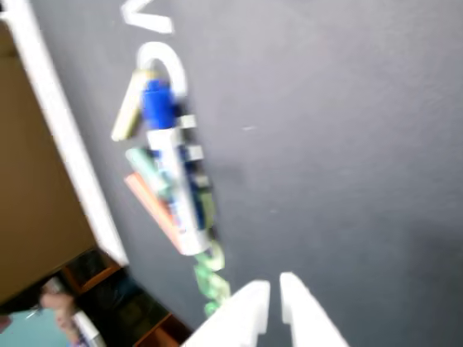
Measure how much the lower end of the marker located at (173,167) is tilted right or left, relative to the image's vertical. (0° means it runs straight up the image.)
15° right.

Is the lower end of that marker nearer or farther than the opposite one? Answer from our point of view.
Farther.

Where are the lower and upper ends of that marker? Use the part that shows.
(196,254) and (150,80)

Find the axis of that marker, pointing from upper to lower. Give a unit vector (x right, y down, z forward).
x=0.16, y=0.90, z=0.41

